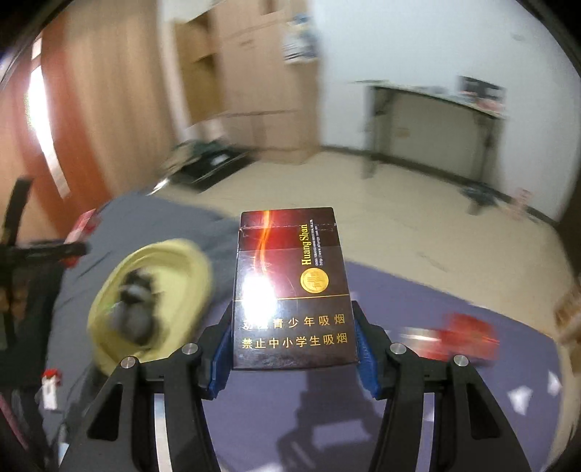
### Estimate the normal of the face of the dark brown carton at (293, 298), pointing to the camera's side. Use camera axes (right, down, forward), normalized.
[-0.01, -0.55, -0.83]

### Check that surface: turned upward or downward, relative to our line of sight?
up

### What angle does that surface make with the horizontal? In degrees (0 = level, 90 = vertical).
15°

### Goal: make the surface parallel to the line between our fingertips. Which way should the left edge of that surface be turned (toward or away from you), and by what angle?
0°

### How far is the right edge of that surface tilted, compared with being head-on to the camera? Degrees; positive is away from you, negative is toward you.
0

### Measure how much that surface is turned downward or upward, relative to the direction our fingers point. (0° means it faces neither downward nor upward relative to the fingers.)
46° up

